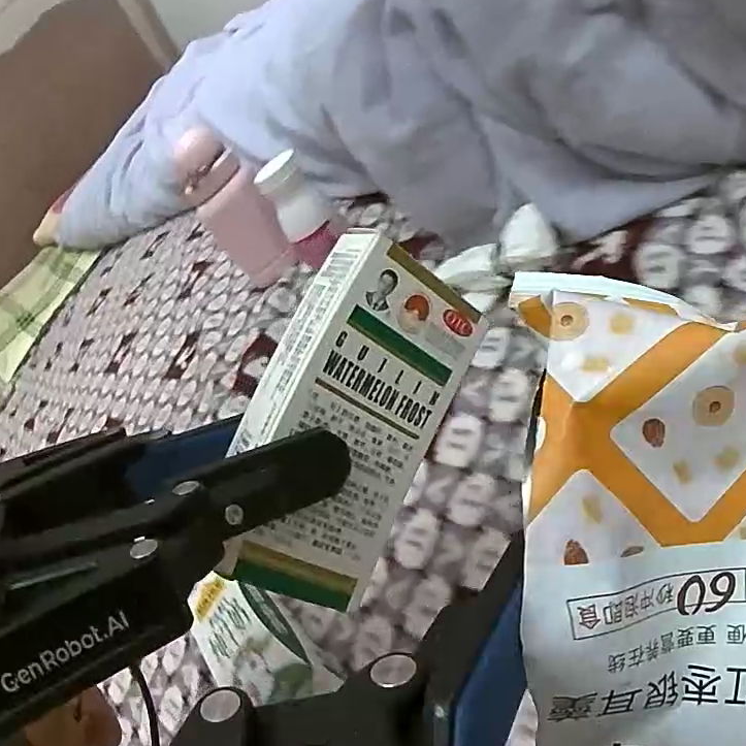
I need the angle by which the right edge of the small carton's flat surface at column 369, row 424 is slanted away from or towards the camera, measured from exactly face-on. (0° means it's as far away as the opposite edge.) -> Away by 29°.
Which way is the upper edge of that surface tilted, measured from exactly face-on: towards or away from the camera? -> Towards.
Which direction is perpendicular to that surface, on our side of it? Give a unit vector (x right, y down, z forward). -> (0.47, 0.16, -0.87)
